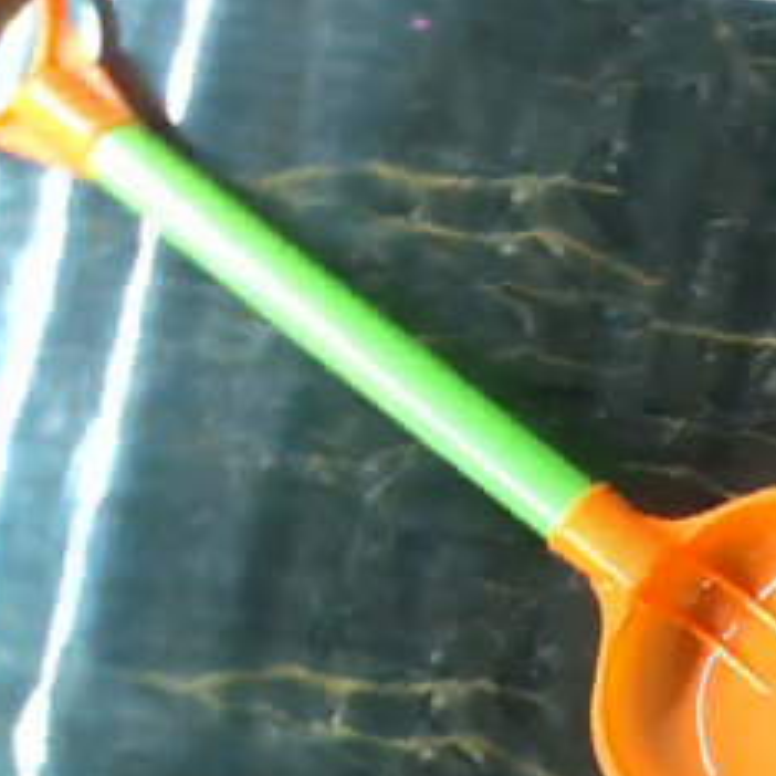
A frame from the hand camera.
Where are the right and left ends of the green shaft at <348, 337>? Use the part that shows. <569, 511> and <100, 141>
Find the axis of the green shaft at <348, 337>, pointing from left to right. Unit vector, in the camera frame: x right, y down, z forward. [0.71, 0.60, -0.36]
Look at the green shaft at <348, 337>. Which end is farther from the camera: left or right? left
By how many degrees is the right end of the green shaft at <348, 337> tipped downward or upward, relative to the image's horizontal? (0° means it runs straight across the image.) 38° down
